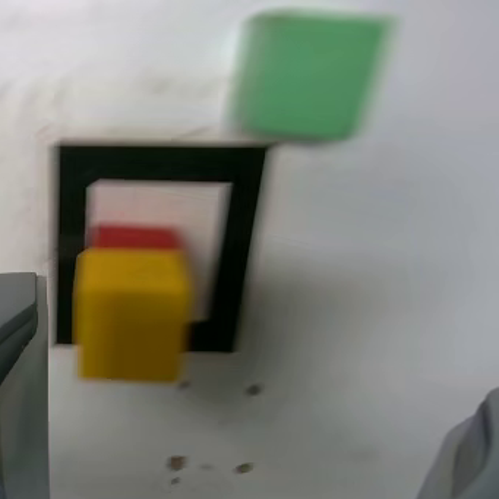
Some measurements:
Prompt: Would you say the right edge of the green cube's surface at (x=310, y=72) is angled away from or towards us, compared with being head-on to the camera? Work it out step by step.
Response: Normal (right, down, forward): x=0.29, y=0.32, z=-0.90
Result: away

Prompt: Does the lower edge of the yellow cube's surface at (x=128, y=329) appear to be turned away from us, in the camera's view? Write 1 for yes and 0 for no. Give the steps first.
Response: Normal (right, down, forward): x=0.22, y=0.33, z=-0.92
Result: 1

